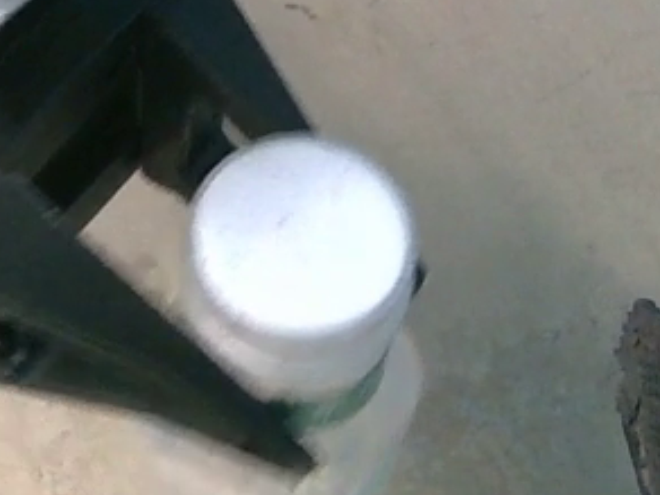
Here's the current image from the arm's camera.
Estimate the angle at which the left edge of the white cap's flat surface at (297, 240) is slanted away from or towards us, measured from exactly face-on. 6° towards
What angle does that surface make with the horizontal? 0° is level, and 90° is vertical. 2°
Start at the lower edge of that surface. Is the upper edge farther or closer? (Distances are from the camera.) farther
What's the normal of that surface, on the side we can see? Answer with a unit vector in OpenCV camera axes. x=0.12, y=-0.45, z=-0.88
